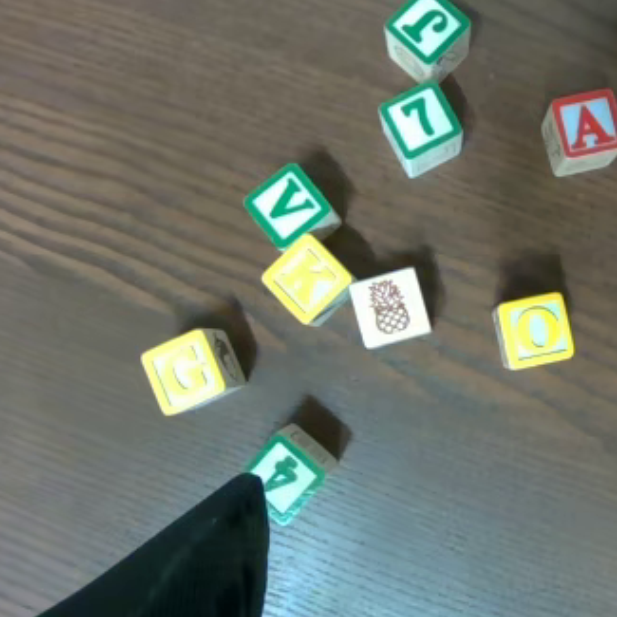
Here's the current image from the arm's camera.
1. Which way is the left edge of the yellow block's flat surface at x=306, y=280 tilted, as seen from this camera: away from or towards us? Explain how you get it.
Normal (right, down, forward): [-0.21, -0.05, -0.98]
Result: Away from us.
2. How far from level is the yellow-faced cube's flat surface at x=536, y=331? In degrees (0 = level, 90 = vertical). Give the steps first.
Normal (right, down, forward): [-0.22, -0.04, -0.97]
Up: [-0.21, -0.07, -0.98]
Result: 2 degrees.
